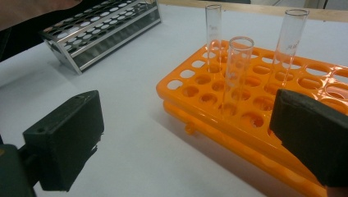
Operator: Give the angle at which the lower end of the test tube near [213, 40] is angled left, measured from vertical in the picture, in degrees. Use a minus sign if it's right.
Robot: 0
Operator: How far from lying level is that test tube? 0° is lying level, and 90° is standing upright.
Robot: 86°
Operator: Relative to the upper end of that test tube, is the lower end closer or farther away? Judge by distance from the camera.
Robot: Farther away
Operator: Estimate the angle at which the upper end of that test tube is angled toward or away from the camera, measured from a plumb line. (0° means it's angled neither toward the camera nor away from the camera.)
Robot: Away from the camera by 4°
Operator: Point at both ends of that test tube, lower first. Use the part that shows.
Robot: [213, 72] and [214, 4]
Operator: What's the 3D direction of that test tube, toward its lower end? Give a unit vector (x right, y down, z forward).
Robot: x=0.14, y=0.73, z=0.66
